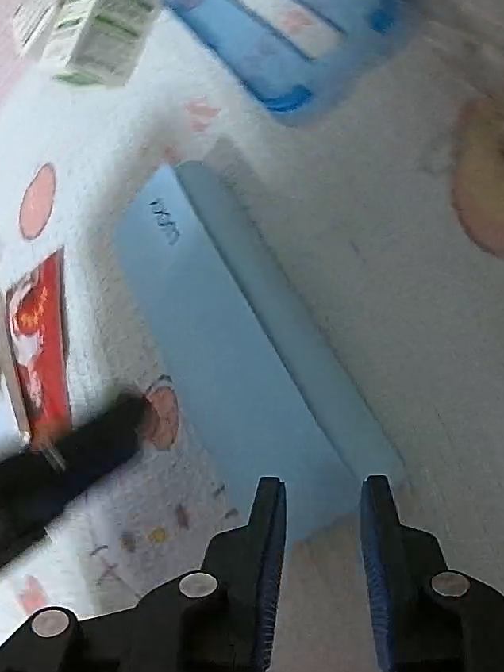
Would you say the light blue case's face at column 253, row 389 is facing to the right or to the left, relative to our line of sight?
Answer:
To the left.
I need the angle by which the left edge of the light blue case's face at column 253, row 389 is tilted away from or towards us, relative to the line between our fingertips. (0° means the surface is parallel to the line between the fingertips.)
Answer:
Away from us by 30 degrees.
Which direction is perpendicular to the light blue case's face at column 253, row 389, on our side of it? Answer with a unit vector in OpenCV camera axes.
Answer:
(-0.61, 0.03, -0.79)
